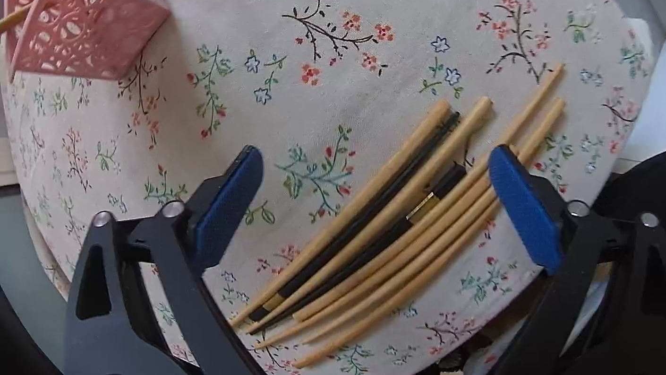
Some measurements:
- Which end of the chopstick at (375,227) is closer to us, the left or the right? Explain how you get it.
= Ends: left (246,332); right (489,98)
Axis, right to left (right, down, forward): x=-0.66, y=0.70, z=0.26
Result: Right
